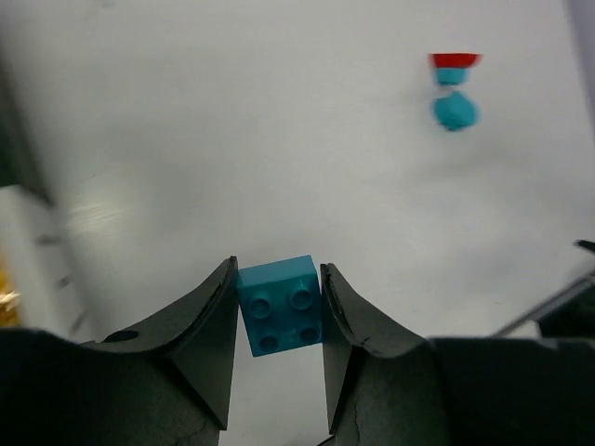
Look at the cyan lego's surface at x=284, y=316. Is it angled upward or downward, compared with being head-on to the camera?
downward
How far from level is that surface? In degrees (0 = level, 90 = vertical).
27°
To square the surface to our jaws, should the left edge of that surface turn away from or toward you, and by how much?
turn it 8° away from me
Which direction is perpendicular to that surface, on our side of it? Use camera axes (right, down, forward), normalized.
x=0.14, y=0.29, z=-0.95
